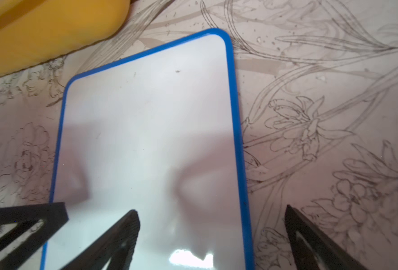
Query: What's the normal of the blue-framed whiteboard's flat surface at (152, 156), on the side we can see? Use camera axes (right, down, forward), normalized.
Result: (-0.39, -0.16, -0.91)
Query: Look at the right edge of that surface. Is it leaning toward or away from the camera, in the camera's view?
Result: Toward
